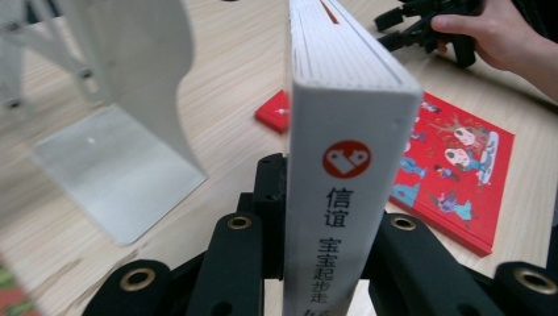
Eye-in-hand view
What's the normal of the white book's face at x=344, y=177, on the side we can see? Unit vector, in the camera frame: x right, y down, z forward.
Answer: (-0.06, 0.58, -0.81)
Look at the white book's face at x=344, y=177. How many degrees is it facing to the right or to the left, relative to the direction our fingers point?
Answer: 4° to the left.
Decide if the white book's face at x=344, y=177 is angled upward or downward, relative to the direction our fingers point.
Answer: Downward.
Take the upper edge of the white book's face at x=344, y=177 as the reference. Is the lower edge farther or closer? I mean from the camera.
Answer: Farther.
